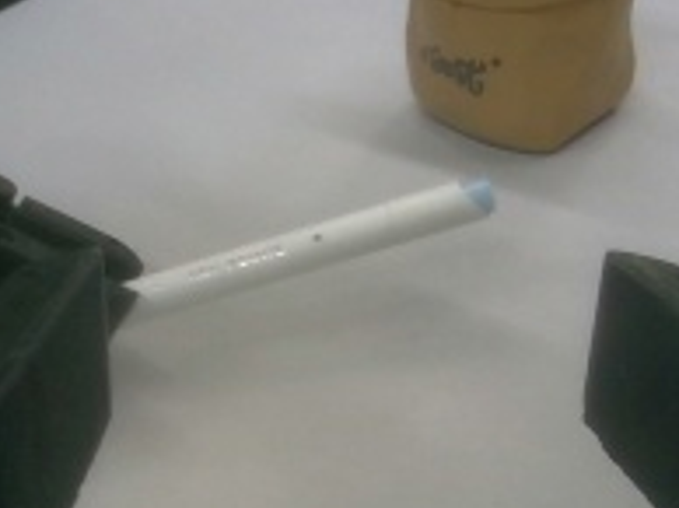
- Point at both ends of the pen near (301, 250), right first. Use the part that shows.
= (493, 192) and (112, 307)
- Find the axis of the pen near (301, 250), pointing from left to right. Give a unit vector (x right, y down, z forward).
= [0.96, -0.29, 0.04]
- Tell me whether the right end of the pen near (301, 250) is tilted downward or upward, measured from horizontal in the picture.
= Upward
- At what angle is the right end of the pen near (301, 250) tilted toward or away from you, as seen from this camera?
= 0 degrees
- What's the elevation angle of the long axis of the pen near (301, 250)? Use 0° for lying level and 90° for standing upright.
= 2 degrees
